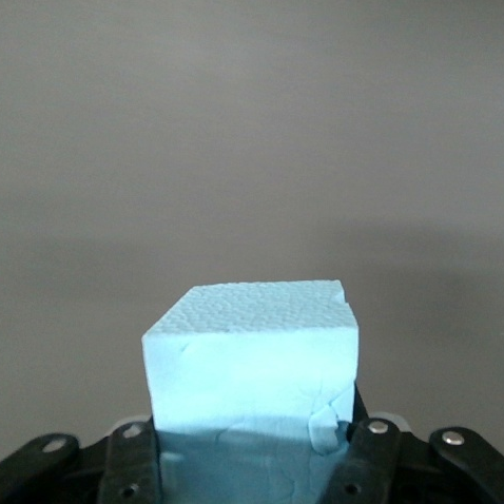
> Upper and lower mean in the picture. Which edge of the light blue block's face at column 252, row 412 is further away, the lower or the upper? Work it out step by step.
Normal (right, down, forward): (-0.08, 0.11, -0.99)
Result: Lower
